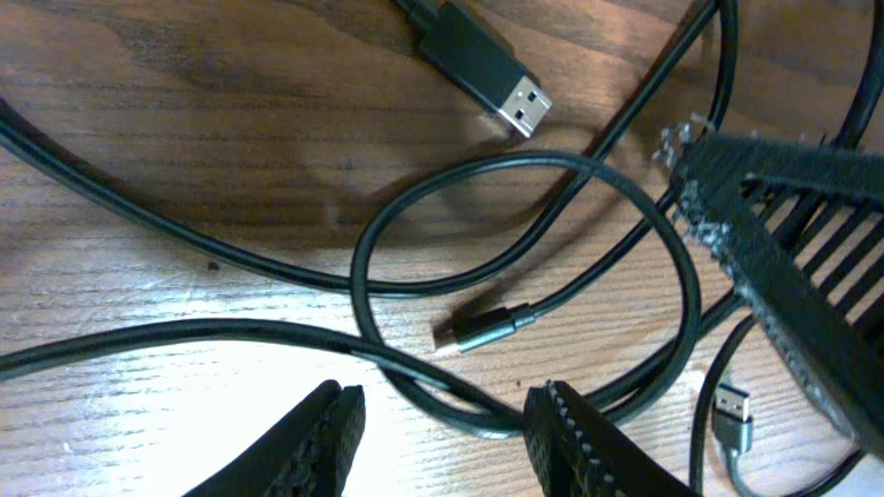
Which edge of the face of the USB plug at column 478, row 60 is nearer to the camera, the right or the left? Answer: Left.
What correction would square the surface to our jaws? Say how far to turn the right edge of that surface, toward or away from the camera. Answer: Turn it toward the camera by 18 degrees.
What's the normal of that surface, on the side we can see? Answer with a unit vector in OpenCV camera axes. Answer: (0.29, 0.28, -0.91)
